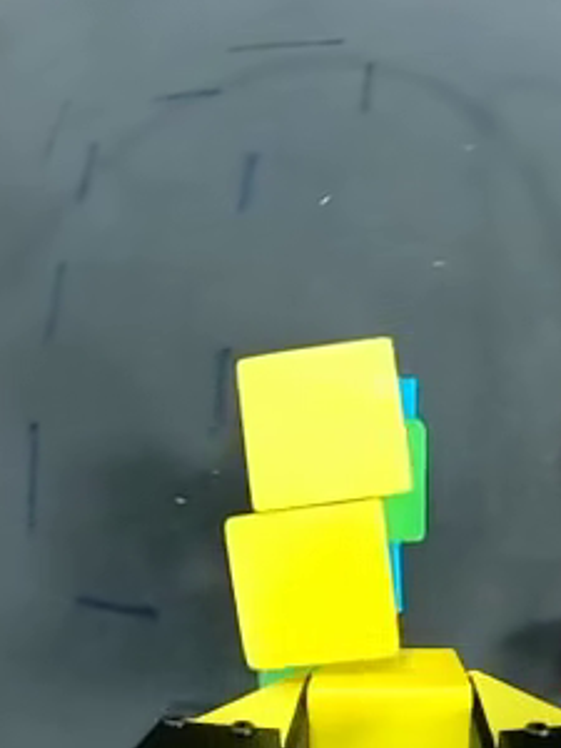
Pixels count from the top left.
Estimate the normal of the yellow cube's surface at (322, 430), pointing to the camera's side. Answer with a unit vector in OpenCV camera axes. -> [-0.17, -0.22, -0.96]
